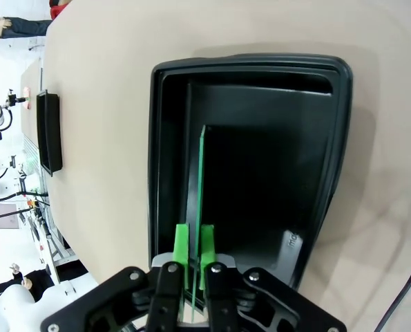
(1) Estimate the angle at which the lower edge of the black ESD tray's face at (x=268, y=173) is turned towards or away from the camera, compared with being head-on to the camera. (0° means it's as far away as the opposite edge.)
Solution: away from the camera by 11°
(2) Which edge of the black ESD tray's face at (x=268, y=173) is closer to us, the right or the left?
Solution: the right edge
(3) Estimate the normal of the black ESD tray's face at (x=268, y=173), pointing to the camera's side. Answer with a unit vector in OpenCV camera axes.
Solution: (-0.66, 0.14, -0.74)
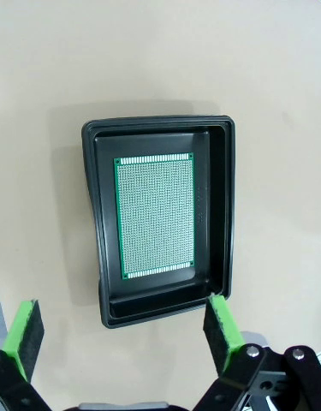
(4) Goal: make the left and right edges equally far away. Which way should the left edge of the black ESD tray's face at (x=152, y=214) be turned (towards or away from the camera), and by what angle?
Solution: turn it away from the camera by 21°
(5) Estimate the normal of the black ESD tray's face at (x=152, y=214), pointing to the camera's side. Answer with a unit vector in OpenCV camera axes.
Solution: (0.37, 0.22, -0.90)
